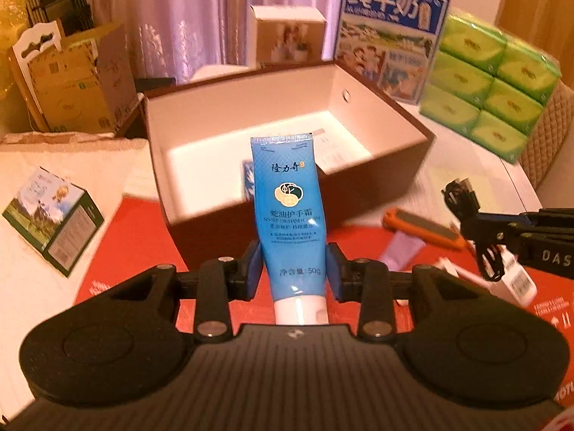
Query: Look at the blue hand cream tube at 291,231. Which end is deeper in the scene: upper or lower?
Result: the upper end
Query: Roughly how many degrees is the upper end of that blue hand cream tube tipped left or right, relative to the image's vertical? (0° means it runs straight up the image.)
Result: 6° left
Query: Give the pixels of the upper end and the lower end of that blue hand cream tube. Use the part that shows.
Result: 281,134 and 302,326
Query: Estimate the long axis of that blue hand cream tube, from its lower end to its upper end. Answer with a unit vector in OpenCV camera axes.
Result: [-0.09, -0.92, 0.39]
